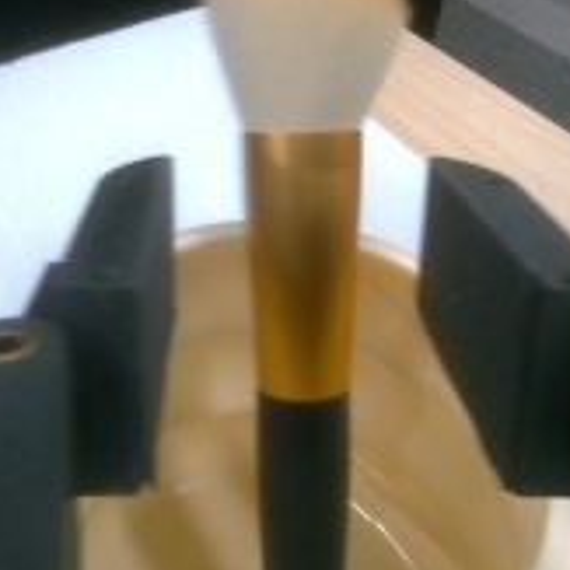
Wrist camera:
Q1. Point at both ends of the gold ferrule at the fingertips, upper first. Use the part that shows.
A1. 309,129 and 304,401

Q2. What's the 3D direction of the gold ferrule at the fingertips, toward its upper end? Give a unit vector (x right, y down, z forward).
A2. [0.02, -0.96, -0.28]

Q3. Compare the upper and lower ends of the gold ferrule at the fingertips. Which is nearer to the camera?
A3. the upper end

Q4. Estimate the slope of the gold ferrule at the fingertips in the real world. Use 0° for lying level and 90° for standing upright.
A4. 58°

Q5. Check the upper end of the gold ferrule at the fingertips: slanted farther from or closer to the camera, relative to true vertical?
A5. farther from the camera

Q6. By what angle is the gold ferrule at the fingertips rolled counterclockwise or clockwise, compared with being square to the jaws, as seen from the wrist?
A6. 0°

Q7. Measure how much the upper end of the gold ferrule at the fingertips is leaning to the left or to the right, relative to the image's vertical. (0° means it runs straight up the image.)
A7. 1° to the right

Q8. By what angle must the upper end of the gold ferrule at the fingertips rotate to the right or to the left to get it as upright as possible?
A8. turn it 7° to the right

